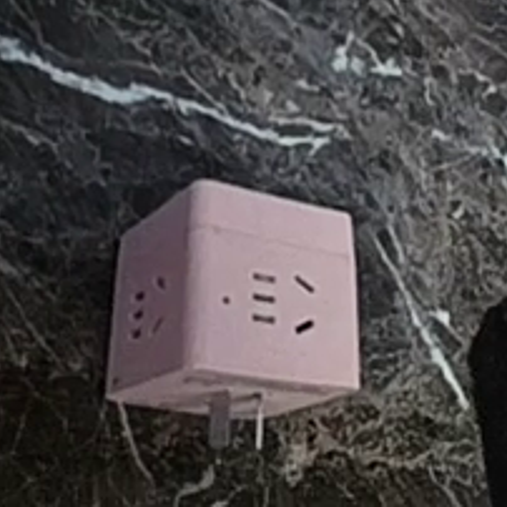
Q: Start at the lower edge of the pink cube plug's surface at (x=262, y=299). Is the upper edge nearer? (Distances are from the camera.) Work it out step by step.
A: Normal (right, down, forward): (0.53, -0.29, -0.79)
Result: no
